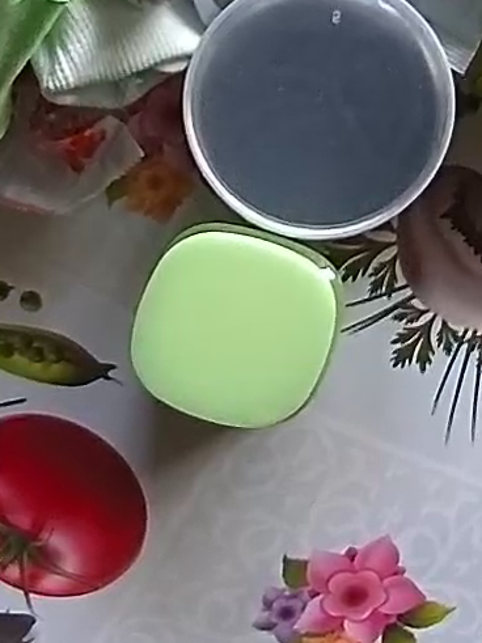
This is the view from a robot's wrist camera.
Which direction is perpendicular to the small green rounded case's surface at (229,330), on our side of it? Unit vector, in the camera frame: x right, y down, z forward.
[-0.05, 0.04, -1.00]

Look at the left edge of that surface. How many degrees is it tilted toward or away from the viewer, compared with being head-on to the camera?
Away by 4 degrees

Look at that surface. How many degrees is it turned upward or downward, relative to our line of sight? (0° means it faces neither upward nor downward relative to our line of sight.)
Down by 3 degrees

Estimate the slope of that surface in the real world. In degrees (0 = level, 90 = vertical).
0 degrees

